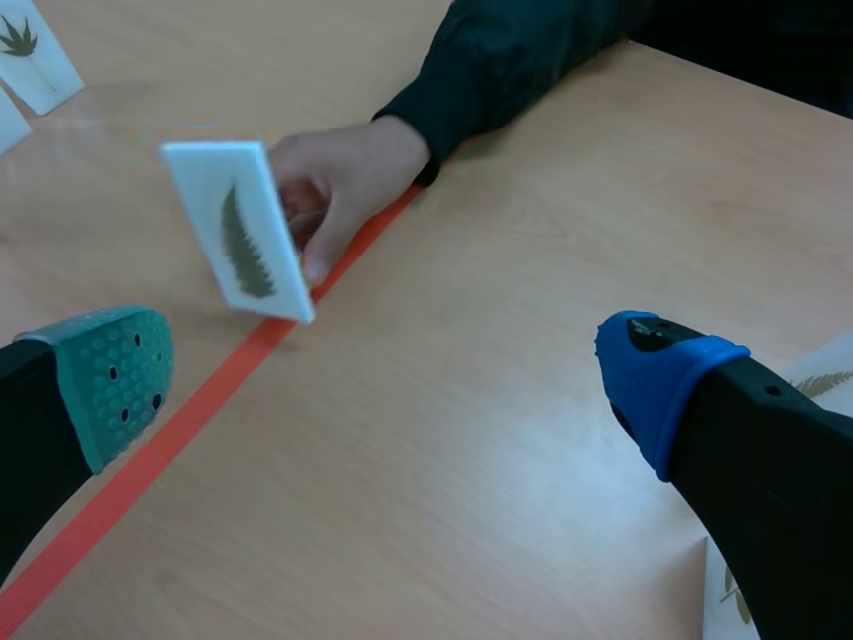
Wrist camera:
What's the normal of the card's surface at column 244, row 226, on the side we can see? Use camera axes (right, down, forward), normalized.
(-0.28, 0.62, -0.74)

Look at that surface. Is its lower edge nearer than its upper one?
no

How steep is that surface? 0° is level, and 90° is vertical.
72°

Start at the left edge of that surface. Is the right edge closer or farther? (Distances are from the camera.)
closer

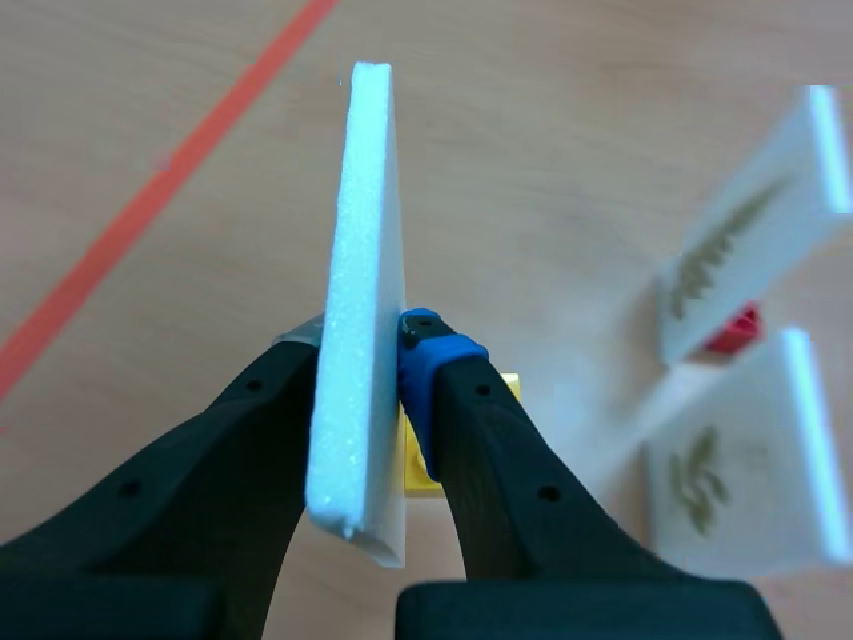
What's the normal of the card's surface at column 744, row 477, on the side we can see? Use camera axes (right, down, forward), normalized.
(-0.99, -0.14, 0.01)

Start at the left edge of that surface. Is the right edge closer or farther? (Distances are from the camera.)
closer

